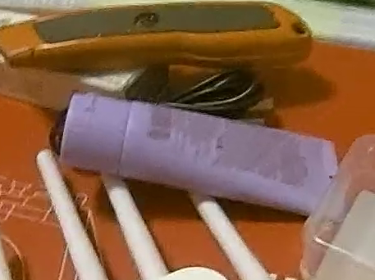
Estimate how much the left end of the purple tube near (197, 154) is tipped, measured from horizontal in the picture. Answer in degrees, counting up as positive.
11
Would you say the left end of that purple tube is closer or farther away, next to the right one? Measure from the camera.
closer
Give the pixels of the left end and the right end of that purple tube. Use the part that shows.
(59, 128) and (334, 184)
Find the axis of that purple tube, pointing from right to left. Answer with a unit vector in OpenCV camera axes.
x=-0.96, y=-0.20, z=-0.20
